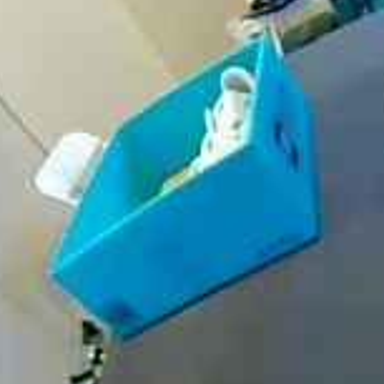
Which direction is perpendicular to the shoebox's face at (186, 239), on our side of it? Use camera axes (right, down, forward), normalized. x=-0.09, y=0.56, z=-0.82
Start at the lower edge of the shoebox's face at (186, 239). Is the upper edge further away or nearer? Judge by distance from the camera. Nearer
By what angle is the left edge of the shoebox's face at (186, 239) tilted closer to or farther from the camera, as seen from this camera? 6 deg farther from the camera
